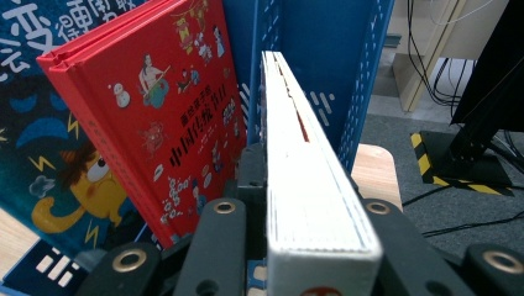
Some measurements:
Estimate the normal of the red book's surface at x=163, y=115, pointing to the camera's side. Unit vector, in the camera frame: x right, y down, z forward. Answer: (0.96, 0.10, -0.27)
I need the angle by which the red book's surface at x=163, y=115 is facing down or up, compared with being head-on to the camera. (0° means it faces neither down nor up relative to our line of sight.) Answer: Down by 5 degrees
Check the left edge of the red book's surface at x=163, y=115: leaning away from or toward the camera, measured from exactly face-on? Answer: Toward the camera
